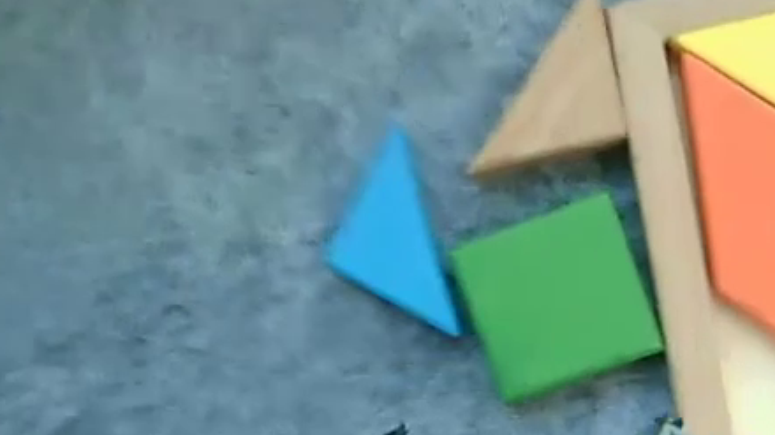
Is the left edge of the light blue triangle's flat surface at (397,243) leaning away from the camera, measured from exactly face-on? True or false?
true
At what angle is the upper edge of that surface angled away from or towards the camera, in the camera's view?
away by 7°
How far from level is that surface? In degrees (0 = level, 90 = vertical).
1°
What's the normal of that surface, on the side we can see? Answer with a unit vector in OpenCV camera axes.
[-0.26, -0.15, -0.95]
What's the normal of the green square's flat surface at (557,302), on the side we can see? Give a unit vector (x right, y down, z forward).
[-0.25, -0.13, -0.96]
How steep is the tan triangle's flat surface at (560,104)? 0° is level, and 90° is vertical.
2°
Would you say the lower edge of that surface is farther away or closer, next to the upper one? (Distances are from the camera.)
closer
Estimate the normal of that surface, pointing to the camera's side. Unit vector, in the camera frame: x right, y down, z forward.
[-0.27, -0.16, -0.95]
